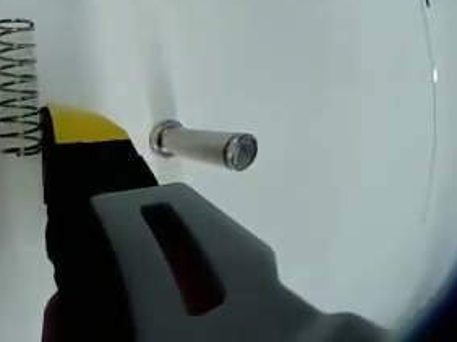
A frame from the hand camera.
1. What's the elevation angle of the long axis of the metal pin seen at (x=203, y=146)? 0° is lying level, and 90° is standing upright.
89 degrees
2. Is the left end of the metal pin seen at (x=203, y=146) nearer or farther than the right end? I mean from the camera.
farther
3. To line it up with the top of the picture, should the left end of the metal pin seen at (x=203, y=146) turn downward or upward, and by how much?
turn it downward by 11 degrees
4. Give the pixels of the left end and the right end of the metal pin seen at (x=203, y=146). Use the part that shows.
(x=150, y=134) and (x=256, y=154)
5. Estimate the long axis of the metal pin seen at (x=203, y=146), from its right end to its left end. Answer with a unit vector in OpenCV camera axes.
x=-0.58, y=-0.20, z=0.79
